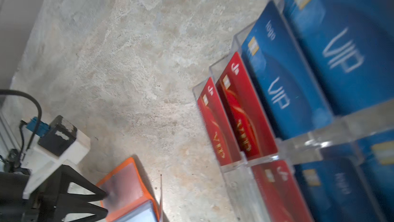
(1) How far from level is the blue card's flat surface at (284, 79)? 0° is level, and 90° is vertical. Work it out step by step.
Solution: Normal (right, down, forward): x=-0.84, y=0.15, z=-0.52
Up: x=-0.21, y=-0.25, z=-0.94
Result: 51°
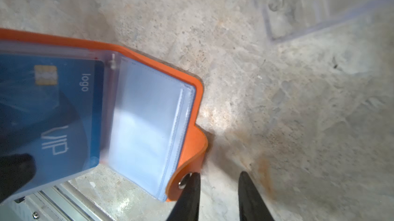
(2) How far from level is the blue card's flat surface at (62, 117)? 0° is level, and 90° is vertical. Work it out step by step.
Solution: Normal (right, down, forward): x=0.73, y=0.43, z=-0.53
Up: x=-0.44, y=0.30, z=-0.84
Result: 75°
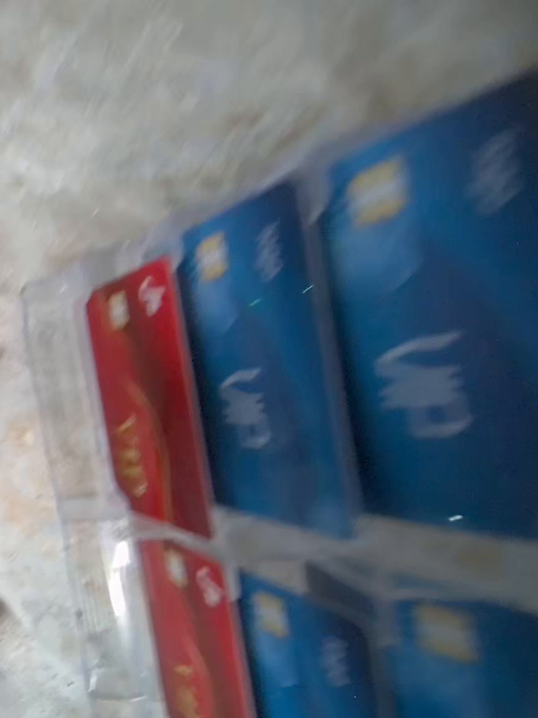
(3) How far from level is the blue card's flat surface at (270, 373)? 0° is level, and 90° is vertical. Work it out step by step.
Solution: Normal (right, down, forward): x=-0.44, y=0.15, z=-0.89
Up: x=0.34, y=0.01, z=-0.94
Result: 47°
